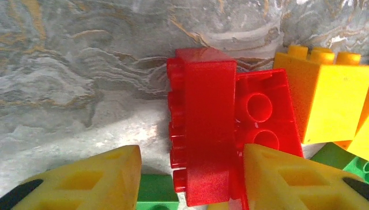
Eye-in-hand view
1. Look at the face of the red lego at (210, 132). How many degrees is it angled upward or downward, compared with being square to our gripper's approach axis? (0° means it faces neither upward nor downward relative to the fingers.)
9 deg upward.
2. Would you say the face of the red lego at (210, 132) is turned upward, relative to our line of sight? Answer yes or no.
No.
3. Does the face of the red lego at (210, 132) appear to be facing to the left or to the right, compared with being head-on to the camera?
To the right.
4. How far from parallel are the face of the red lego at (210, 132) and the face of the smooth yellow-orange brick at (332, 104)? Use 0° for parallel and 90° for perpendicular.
6 deg.
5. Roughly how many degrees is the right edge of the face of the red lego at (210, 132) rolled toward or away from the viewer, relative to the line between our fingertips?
9 deg away from the viewer.
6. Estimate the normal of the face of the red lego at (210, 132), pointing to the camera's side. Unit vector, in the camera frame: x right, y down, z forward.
(0.13, 0.41, -0.90)
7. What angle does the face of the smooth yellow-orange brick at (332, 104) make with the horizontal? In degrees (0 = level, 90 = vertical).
2 deg.
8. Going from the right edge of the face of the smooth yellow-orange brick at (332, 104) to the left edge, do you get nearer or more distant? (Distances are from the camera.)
Nearer.
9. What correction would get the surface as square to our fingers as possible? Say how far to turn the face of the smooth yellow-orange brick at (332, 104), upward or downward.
Turn it 10 deg downward.
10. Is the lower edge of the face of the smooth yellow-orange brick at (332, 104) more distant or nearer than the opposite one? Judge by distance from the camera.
More distant.
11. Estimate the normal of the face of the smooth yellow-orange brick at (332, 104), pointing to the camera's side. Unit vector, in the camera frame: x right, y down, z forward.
(0.23, 0.38, -0.89)
